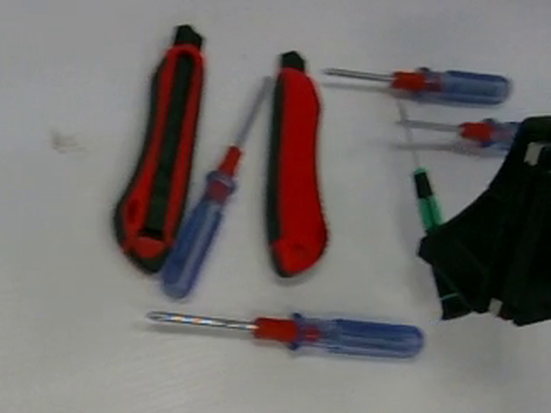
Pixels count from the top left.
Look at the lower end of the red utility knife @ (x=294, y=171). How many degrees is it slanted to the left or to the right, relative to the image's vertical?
Left by 1°.
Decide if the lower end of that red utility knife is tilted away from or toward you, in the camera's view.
Toward.
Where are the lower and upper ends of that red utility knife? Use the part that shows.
(x=292, y=278) and (x=295, y=52)
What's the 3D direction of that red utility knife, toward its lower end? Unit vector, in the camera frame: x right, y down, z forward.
x=-0.01, y=0.89, z=-0.45
